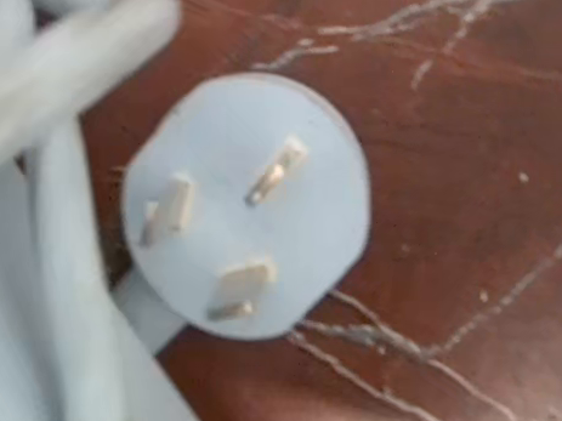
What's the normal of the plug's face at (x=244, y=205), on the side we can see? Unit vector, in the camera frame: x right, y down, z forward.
[0.04, 0.13, -0.99]

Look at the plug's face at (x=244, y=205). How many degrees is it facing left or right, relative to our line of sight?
0 deg

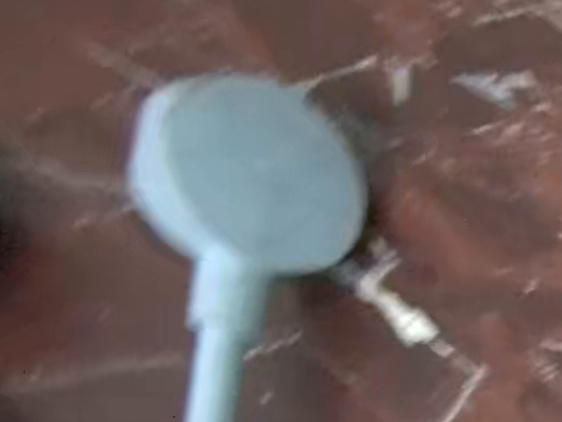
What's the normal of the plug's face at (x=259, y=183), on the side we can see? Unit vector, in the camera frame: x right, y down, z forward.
[0.40, -0.12, -0.91]

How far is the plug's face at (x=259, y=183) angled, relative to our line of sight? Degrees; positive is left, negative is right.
-23

